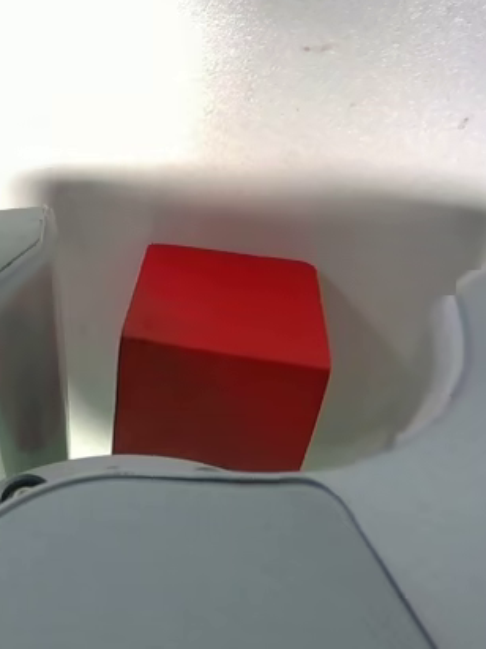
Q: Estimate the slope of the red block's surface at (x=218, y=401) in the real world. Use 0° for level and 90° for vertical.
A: 5°.
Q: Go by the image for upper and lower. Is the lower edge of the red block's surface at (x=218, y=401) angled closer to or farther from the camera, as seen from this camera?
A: Farther.
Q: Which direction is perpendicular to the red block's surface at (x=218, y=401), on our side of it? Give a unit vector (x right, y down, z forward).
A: [0.02, 0.50, -0.87]
